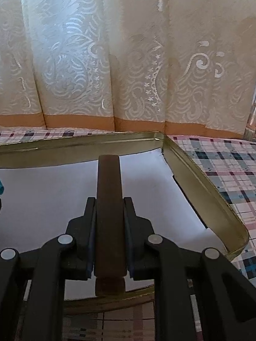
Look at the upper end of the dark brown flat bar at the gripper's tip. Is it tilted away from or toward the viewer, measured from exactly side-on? away
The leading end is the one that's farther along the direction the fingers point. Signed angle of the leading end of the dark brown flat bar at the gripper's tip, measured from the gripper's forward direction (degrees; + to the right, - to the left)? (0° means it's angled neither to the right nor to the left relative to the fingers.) 0
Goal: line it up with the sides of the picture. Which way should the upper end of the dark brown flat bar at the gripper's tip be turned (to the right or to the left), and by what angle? 0 deg
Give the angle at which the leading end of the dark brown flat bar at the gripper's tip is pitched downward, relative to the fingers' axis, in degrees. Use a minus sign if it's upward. -32
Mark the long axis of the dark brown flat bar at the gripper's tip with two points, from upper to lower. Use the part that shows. (109,154) and (110,297)
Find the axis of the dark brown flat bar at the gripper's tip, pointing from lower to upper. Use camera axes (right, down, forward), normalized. [-0.07, -0.79, 0.61]
